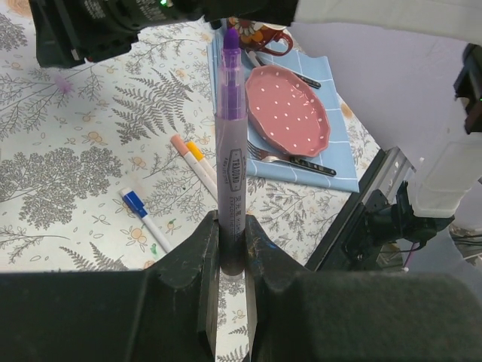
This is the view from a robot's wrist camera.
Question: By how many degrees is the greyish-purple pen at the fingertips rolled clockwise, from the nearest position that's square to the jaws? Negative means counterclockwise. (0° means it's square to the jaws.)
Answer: 0

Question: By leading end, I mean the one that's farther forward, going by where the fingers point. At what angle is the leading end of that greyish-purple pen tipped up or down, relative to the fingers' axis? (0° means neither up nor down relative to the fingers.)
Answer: 72° up.

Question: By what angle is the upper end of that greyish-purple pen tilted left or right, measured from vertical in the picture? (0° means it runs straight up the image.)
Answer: 0°.

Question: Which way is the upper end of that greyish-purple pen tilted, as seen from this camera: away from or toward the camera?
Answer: Toward.

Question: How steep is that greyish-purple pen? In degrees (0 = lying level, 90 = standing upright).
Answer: 47°.

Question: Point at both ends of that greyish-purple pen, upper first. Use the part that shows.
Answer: (x=231, y=29) and (x=231, y=276)

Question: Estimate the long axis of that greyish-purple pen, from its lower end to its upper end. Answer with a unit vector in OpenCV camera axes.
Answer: x=0.01, y=-0.85, z=-0.52

